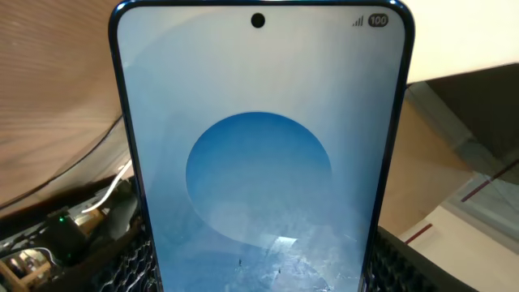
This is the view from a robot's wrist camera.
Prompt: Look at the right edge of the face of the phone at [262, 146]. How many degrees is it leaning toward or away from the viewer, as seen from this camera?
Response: Toward by 1°.

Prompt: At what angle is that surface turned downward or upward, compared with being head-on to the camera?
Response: Down by 20°.

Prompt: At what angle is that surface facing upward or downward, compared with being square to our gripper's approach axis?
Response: Up by 6°.

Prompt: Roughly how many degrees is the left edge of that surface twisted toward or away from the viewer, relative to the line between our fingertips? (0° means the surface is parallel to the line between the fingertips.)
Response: Away by 1°.

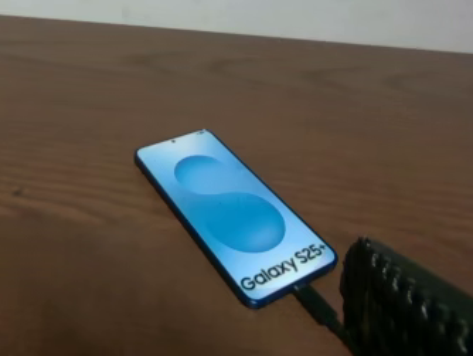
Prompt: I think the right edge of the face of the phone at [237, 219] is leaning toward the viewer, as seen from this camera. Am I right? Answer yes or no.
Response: No.

